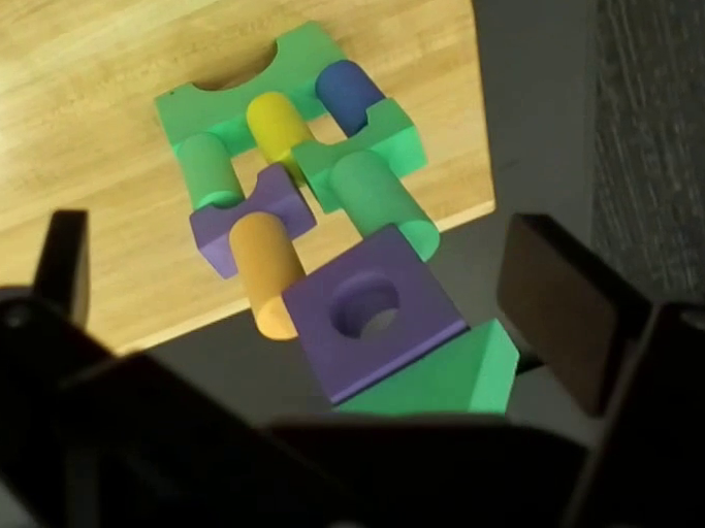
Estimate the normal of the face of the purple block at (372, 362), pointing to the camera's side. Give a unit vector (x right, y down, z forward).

[-0.43, -0.51, -0.75]

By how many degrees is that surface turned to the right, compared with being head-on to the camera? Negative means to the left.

-27

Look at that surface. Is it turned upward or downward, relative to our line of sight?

Up

